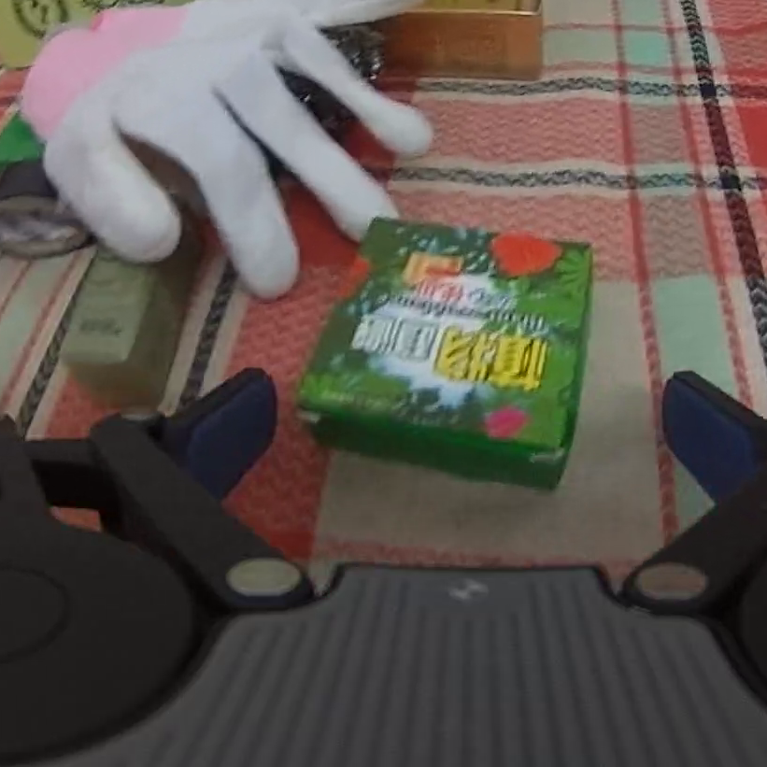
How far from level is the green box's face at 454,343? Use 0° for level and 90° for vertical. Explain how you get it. Normal (right, down, forward): x=-0.14, y=-0.53, z=-0.84
Up: x=-0.16, y=-0.51, z=-0.85
Result: 2 degrees
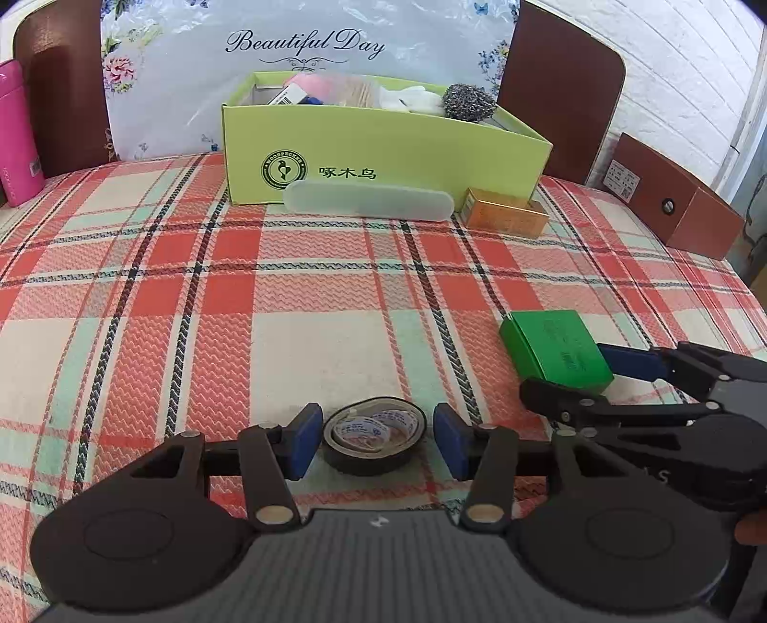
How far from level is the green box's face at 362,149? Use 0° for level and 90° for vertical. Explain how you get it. Normal (right, down, forward): x=0.17, y=0.75, z=-0.64
Up: x=0.17, y=-0.67, z=-0.72
Result: 90 degrees
